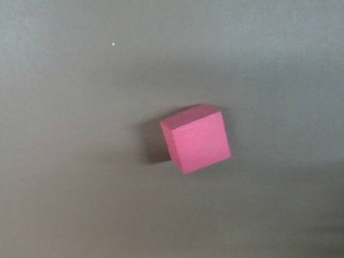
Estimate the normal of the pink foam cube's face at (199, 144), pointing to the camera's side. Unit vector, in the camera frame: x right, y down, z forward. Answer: [0.23, 0.19, -0.95]
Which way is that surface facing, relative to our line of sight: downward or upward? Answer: Down.
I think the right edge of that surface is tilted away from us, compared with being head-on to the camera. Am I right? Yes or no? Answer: Yes.
